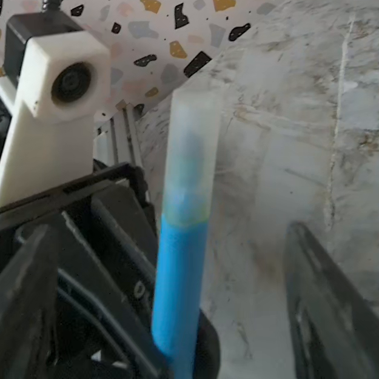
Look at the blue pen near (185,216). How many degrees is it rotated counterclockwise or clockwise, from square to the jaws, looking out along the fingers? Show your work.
Ends: upper (197,90); lower (169,377)
Axis, lower to upper (right, down, forward): [0.10, -0.87, -0.49]
Fingers: [-0.05, -0.75, 0.66]
Result: CW by 6 deg
